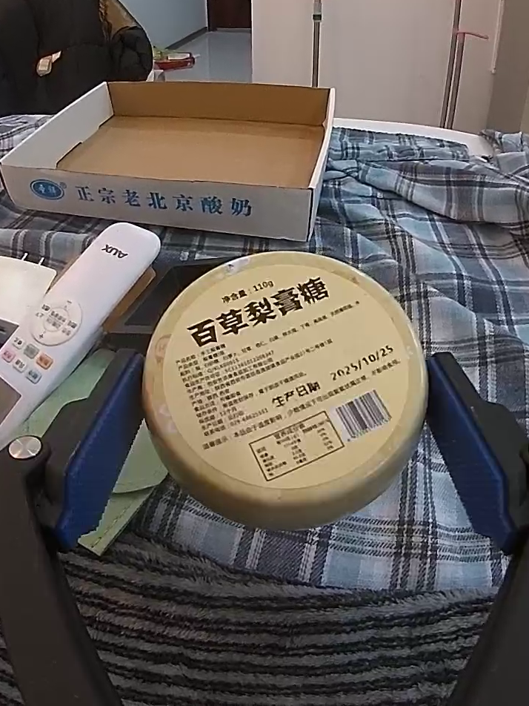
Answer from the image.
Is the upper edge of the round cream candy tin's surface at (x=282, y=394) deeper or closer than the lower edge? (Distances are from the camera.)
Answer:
Deeper.
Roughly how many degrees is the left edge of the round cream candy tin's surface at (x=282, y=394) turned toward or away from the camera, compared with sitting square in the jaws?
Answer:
Away from the camera by 1°.
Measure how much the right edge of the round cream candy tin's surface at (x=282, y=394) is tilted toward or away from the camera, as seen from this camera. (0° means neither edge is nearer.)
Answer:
Toward the camera by 1°.
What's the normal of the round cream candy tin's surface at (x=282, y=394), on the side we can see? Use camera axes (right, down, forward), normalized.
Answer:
[-0.05, -0.45, -0.89]
